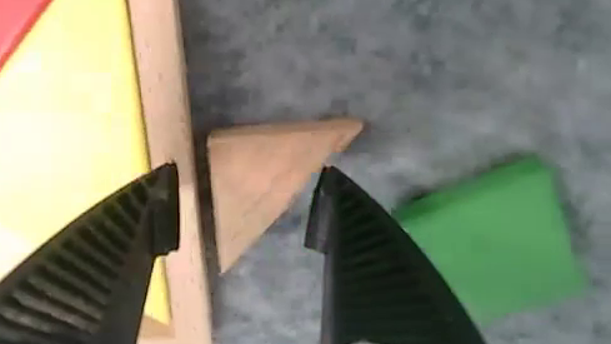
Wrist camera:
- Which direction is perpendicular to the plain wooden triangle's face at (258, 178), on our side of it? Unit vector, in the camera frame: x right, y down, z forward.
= x=0.07, y=0.43, z=-0.90
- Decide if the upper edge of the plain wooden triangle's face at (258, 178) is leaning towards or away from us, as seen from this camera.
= Towards.
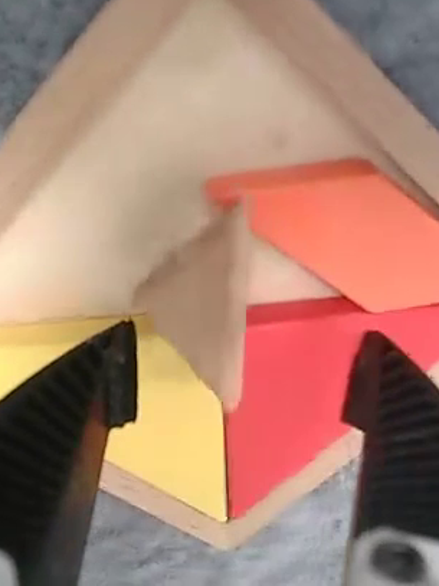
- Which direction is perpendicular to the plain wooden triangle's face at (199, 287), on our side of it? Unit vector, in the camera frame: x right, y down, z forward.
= x=-0.71, y=-0.29, z=-0.65
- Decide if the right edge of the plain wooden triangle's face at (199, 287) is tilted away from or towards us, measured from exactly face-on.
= Towards.
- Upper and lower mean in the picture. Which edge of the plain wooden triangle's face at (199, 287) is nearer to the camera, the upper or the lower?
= Lower.
